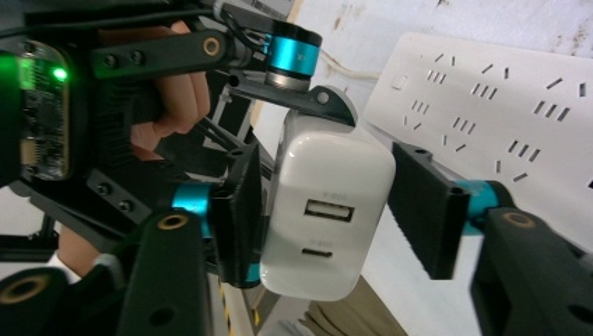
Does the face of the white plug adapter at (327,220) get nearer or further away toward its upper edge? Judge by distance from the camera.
Nearer
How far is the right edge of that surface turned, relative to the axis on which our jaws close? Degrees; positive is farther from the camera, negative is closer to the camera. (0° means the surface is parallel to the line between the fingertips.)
-4
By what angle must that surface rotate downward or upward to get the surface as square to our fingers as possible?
Turn it 3 degrees upward
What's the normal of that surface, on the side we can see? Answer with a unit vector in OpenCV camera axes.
x=-0.06, y=0.35, z=-0.93
